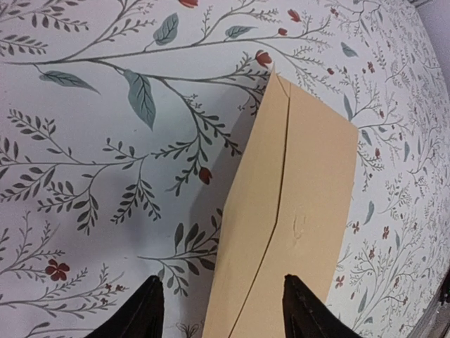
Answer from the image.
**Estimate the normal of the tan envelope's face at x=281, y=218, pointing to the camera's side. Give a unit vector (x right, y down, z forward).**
(0.41, -0.06, -0.91)

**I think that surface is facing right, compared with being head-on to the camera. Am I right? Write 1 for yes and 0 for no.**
1

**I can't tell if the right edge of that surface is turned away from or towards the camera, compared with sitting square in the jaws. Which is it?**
Away from the camera

